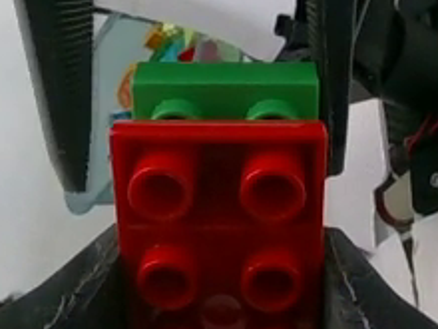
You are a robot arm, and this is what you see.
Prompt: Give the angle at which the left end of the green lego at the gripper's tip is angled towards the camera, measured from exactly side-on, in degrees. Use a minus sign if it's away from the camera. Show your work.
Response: Ends: left (132,90); right (318,92)
Axis, right to left (right, down, forward): [-1.00, -0.01, 0.07]
Result: -4

